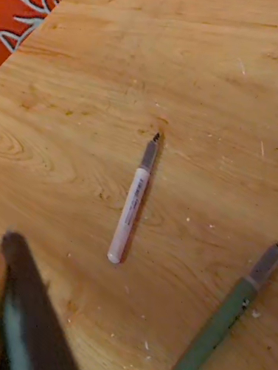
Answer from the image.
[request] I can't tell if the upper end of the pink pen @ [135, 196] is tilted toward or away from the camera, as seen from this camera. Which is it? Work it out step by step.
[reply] Ends: upper [157, 133]; lower [112, 262]
Axis, lower to upper (right, down, forward): x=0.34, y=-0.80, z=0.49
Result: away
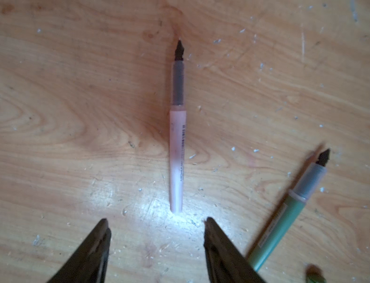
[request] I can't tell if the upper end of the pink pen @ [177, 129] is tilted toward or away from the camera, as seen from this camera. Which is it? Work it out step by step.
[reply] Ends: upper [178, 40]; lower [176, 214]
Axis, lower to upper (right, down, forward): x=0.02, y=-0.97, z=-0.22
Result: toward
